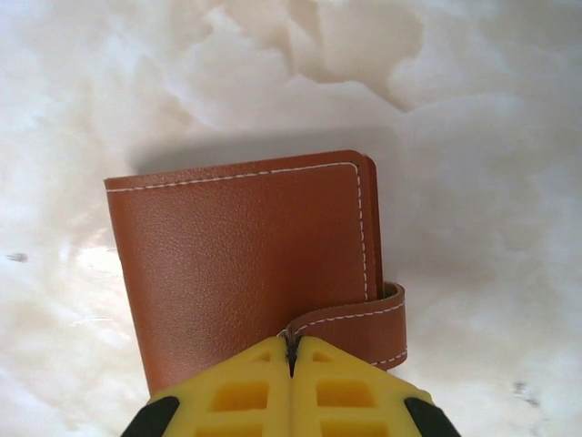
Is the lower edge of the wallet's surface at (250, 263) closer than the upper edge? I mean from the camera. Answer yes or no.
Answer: no
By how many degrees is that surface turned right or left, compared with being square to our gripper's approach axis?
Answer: 0 deg
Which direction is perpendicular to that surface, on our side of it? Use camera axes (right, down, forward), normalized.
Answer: [-0.01, 0.21, -0.98]
